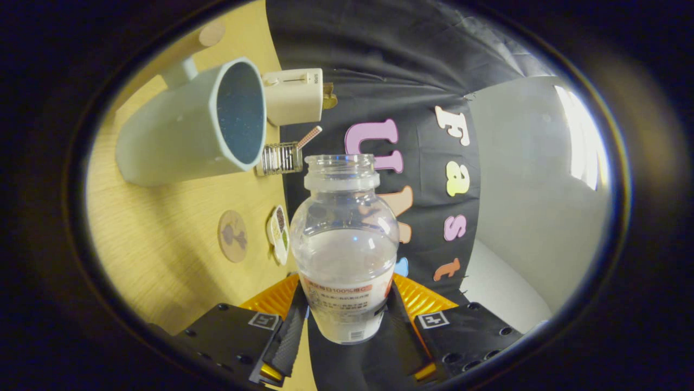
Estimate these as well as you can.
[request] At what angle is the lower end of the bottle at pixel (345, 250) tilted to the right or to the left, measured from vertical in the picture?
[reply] right by 3 degrees
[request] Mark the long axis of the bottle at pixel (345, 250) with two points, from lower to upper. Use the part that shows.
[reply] (350, 344) and (342, 154)
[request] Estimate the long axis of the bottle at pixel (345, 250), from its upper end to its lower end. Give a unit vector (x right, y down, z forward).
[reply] x=0.03, y=1.00, z=0.01
